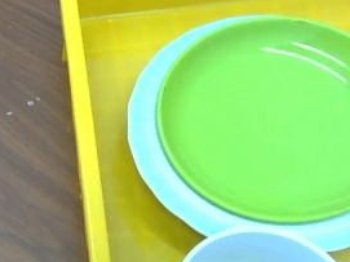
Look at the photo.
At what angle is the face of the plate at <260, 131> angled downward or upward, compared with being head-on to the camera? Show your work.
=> Normal (right, down, forward): [0.17, -0.49, -0.85]
Result: Upward by 30°
